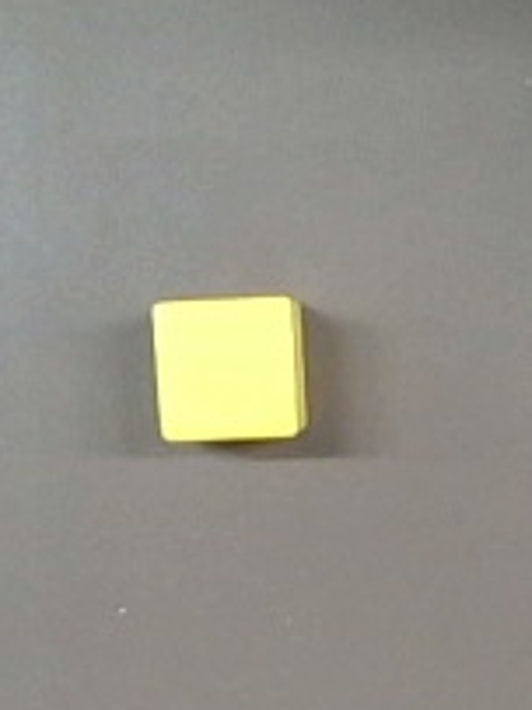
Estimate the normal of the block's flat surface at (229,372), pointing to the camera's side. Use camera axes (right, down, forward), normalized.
x=-0.10, y=-0.05, z=-0.99
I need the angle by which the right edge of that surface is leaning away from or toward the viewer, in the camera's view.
7 degrees toward the viewer.
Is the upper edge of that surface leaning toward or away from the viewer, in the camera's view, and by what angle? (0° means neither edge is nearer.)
2 degrees away from the viewer.
